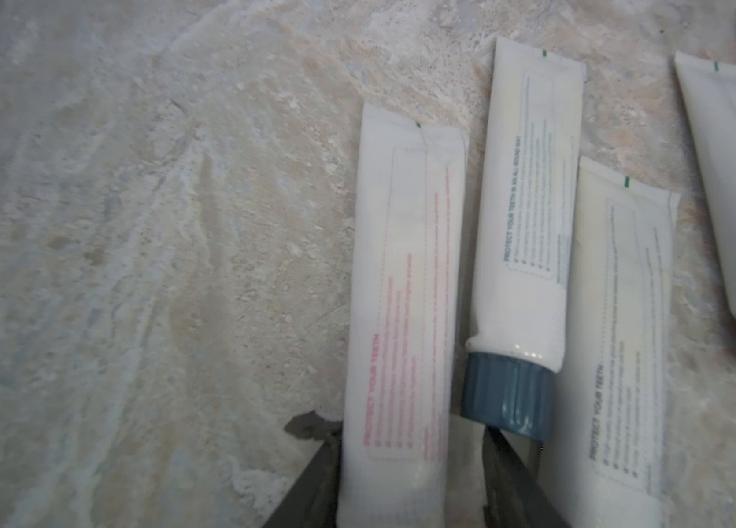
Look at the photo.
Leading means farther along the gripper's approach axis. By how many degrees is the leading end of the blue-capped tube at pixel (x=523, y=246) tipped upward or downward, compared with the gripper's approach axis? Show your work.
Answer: Ends: upper (x=547, y=30); lower (x=501, y=441)
Axis, lower to upper (right, down, forward): [0.29, -0.91, 0.31]
Fingers: [0.15, -0.45, 0.88]
Result: up by 42°
